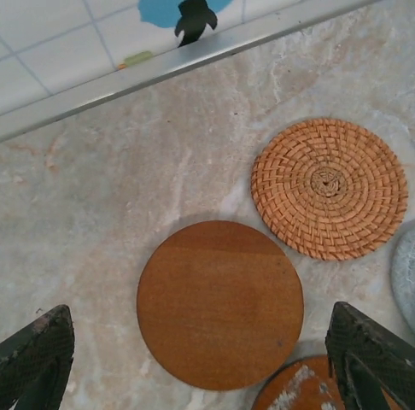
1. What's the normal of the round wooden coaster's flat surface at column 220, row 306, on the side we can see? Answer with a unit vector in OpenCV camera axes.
(-0.09, -0.29, -0.95)
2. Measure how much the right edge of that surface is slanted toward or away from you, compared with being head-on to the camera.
toward me by 3°
